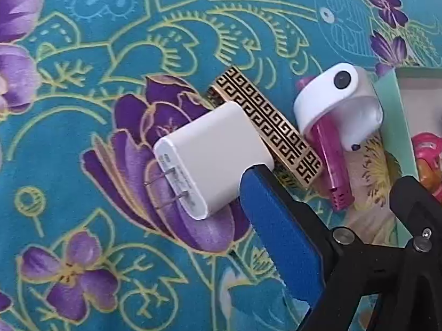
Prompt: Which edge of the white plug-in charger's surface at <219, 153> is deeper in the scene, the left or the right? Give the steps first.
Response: Normal (right, down, forward): [0.41, -0.22, -0.88]
Result: Right

